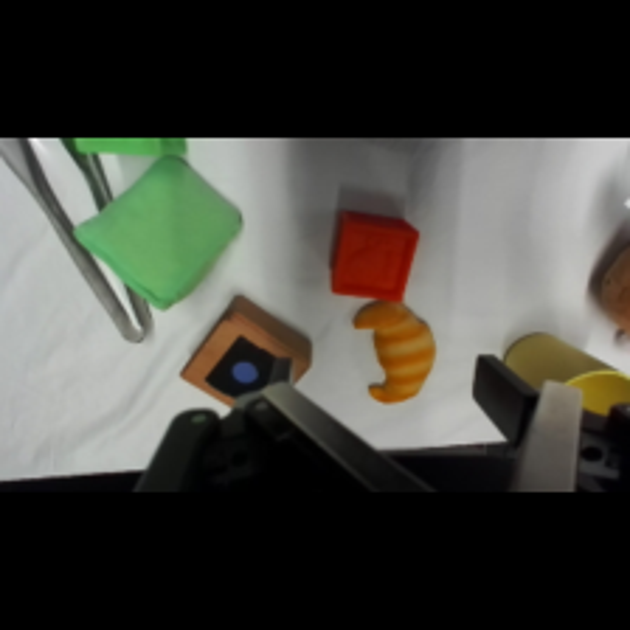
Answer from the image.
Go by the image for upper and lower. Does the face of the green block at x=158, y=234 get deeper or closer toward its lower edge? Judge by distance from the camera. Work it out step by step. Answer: Normal (right, down, forward): [0.36, -0.15, -0.92]
Result: Closer.
